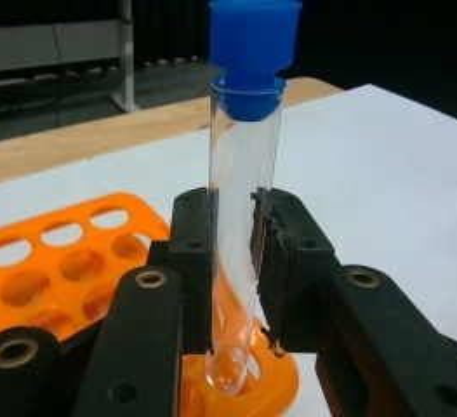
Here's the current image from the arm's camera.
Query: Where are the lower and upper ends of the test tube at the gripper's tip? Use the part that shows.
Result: (227, 393) and (251, 77)
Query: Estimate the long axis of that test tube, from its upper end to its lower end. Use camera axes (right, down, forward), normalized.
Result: (-0.05, 0.85, 0.52)
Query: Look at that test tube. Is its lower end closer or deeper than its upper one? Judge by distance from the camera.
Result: deeper
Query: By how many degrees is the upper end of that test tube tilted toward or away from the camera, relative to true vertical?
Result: away by 6°
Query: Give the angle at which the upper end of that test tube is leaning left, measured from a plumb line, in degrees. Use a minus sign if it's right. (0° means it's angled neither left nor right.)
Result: 7
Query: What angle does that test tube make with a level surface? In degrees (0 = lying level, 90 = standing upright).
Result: 81°
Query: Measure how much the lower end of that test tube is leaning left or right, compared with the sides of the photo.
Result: left by 4°
